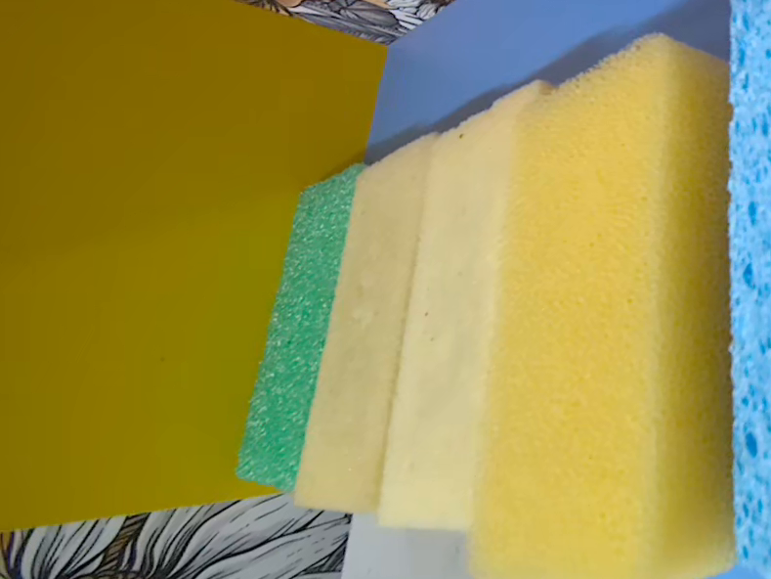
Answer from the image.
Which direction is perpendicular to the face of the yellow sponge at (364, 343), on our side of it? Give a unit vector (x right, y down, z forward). (-0.95, -0.12, -0.30)
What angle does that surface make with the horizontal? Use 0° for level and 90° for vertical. 0°
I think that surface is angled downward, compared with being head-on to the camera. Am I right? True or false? false
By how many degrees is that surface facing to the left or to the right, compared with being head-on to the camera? to the left by 73°
